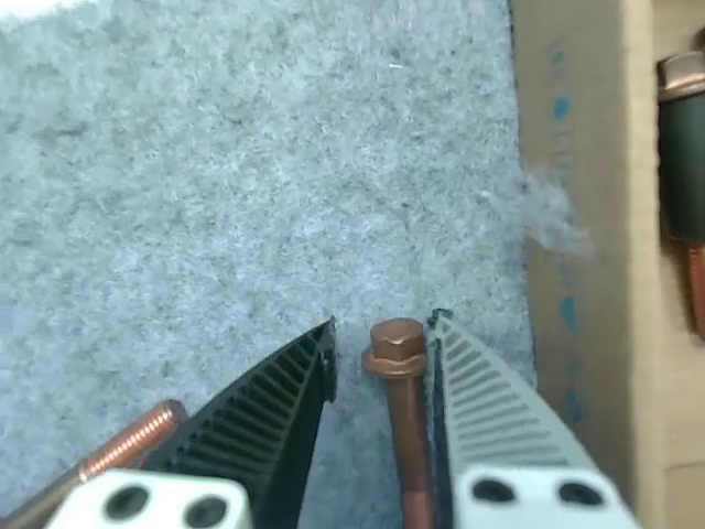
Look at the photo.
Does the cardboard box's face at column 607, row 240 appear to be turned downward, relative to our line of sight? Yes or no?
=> Yes
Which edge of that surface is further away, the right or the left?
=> Left
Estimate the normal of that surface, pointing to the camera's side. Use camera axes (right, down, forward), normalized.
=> [-0.99, 0.12, -0.03]
